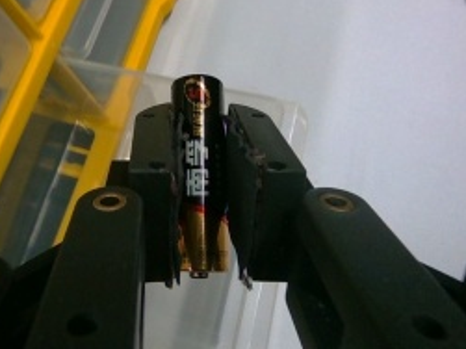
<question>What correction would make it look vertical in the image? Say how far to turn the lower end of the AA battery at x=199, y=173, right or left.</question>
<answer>Turn it left by 2°.</answer>
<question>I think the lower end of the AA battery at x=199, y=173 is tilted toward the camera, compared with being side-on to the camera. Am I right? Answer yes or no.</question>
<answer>Yes.</answer>
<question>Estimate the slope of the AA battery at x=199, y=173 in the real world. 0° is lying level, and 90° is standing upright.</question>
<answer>2°.</answer>
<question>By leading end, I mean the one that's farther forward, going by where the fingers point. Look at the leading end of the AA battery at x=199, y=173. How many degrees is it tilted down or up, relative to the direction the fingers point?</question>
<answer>Up by 51°.</answer>
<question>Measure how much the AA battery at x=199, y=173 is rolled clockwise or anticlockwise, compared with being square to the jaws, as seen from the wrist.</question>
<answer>0°.</answer>
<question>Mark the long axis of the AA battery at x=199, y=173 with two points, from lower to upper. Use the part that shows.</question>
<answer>x=203, y=277 and x=196, y=74</answer>
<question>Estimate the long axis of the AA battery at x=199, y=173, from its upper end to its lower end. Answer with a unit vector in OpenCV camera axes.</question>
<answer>x=0.05, y=0.97, z=-0.26</answer>
